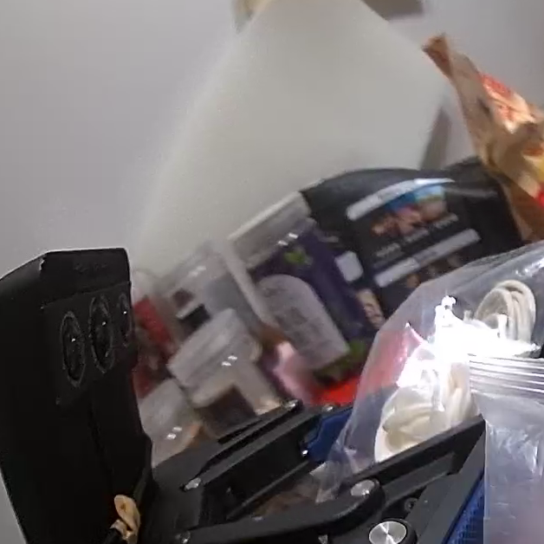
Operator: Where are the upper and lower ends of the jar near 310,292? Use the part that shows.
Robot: 266,210 and 359,371
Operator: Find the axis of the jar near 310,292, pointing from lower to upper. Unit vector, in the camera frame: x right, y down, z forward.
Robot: x=-0.53, y=-0.84, z=-0.11
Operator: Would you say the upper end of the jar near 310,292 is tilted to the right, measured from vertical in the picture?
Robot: Nope
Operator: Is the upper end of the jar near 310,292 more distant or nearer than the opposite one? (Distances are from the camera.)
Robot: Nearer
